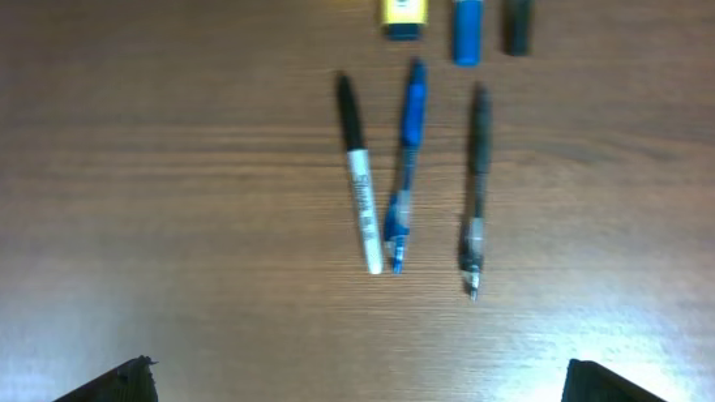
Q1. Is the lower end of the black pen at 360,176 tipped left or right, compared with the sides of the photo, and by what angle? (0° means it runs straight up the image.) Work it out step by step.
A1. Ends: lower 377,273; upper 343,74
Result: 10° right

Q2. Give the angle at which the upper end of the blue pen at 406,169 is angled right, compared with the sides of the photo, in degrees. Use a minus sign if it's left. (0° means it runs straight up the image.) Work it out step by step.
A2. Ends: upper 422,59; lower 391,272
Result: 8

